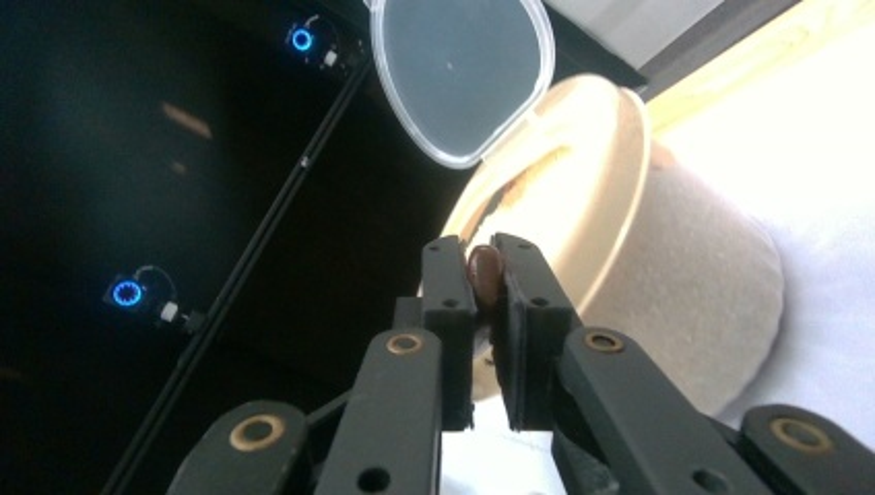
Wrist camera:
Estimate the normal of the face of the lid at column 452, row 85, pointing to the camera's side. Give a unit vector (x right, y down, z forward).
x=-0.66, y=0.60, z=-0.45

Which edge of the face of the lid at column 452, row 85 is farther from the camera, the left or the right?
Left

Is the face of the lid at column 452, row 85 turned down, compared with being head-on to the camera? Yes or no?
Yes

